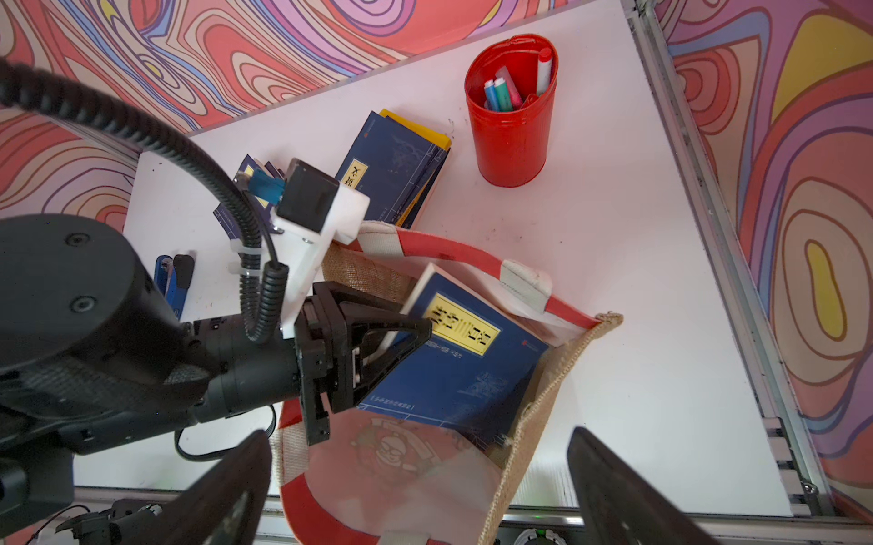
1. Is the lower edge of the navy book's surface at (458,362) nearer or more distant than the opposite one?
more distant
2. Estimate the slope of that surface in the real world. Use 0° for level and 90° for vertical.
57 degrees
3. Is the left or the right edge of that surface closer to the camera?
the left edge
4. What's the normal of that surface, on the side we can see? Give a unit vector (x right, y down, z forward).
(0.32, 0.51, -0.80)
